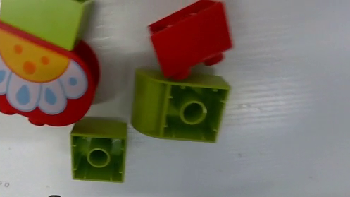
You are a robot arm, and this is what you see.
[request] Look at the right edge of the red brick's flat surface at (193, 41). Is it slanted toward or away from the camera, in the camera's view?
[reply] away
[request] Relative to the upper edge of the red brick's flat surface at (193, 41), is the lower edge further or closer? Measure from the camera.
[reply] further
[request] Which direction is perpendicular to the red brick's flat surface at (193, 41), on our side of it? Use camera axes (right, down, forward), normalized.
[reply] (0.13, 0.36, -0.93)
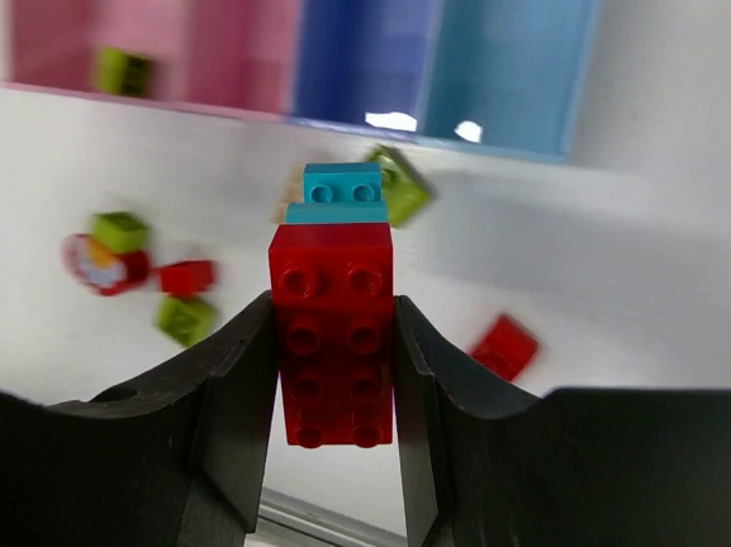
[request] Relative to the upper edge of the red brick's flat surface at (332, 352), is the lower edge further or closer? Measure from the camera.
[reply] further
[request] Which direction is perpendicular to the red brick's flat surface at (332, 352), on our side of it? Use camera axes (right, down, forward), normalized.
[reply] (-0.01, 0.41, -0.91)
